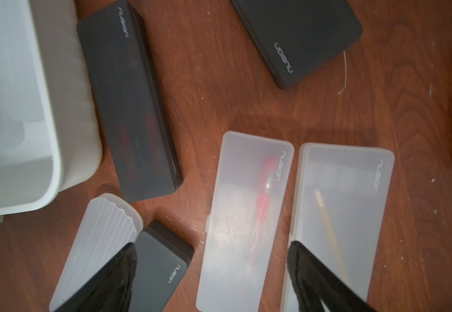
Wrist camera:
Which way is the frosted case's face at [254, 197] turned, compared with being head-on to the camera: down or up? Down
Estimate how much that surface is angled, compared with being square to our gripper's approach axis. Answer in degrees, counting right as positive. -11
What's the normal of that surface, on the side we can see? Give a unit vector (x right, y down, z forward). x=-0.13, y=0.20, z=-0.97
